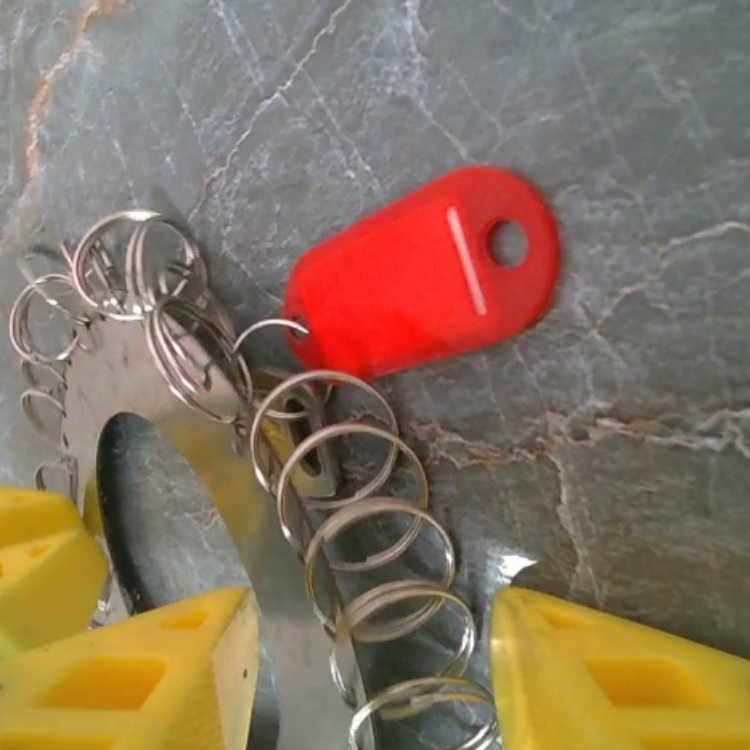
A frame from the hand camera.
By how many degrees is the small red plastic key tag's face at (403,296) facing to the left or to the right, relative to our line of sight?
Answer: 39° left
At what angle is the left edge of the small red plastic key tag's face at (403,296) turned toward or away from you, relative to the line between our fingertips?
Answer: 41° away
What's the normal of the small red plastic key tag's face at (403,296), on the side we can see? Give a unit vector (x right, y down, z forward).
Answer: x=-0.65, y=0.22, z=-0.73
